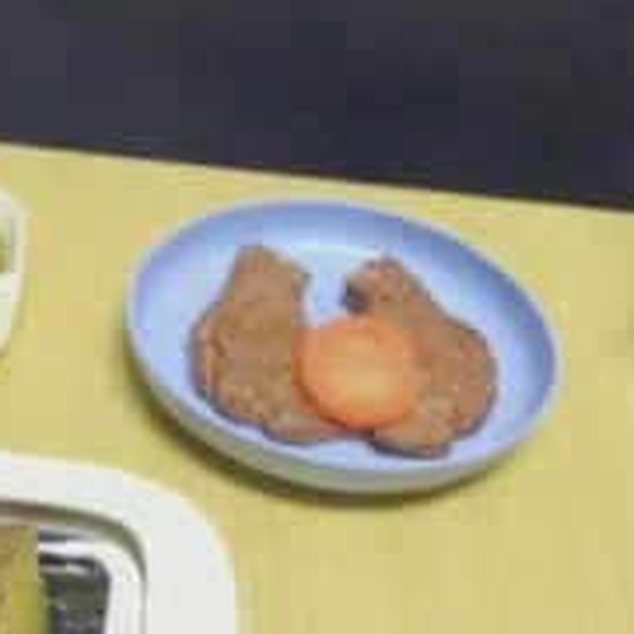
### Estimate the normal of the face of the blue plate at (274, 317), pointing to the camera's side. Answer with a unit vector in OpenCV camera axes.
(0.18, -0.73, -0.66)

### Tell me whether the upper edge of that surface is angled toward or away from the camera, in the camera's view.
Away.

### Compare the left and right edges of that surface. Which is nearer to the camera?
Left.

